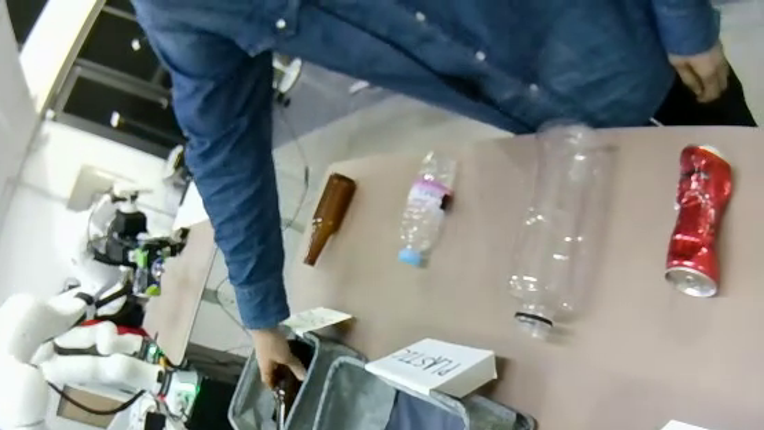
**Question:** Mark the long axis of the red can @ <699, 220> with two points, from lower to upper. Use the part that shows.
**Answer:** <686, 294> and <706, 146>

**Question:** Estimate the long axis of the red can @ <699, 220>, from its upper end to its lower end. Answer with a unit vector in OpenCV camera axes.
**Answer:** x=-0.33, y=0.90, z=-0.28

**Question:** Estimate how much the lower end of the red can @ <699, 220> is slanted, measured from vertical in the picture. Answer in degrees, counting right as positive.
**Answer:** -8

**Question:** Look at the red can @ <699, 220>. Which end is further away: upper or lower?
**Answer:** upper

